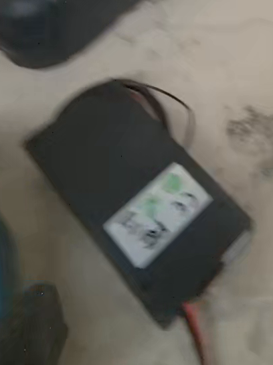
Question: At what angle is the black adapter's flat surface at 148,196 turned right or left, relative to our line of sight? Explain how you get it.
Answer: Normal (right, down, forward): x=-0.20, y=-0.43, z=-0.88
Result: 11 degrees left

